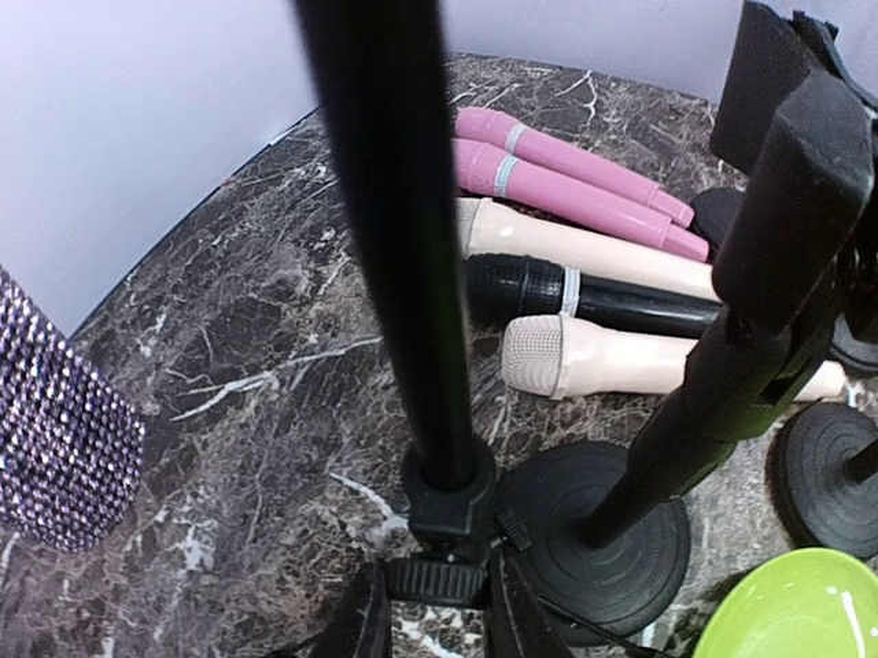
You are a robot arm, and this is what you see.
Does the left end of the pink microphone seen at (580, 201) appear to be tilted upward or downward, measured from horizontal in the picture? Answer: up
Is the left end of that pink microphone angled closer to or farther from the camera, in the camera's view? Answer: farther
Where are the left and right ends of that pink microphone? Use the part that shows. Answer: (448, 160) and (708, 252)
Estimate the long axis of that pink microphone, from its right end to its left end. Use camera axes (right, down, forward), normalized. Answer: (-0.87, -0.38, 0.31)
